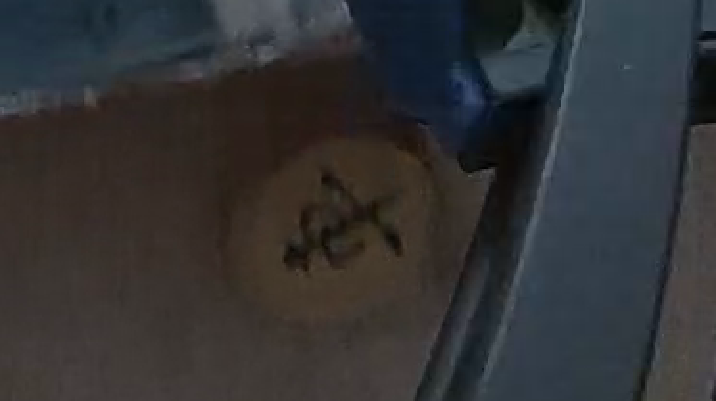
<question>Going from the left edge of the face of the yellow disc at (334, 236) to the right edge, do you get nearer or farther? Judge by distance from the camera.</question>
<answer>Farther</answer>
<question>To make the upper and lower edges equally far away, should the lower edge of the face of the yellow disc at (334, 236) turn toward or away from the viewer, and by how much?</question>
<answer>Turn it toward the viewer by 4°</answer>
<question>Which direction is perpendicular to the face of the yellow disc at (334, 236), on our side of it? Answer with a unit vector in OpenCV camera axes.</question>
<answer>(0.38, 0.03, -0.93)</answer>
